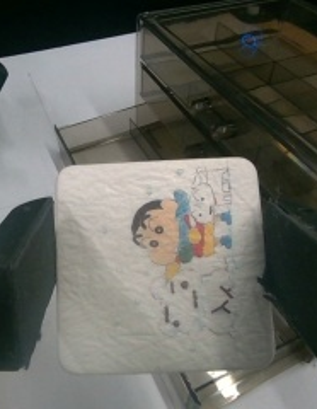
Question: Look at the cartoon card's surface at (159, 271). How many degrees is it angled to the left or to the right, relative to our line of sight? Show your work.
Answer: Normal (right, down, forward): x=0.07, y=-0.18, z=-0.98
Result: 4 degrees to the right

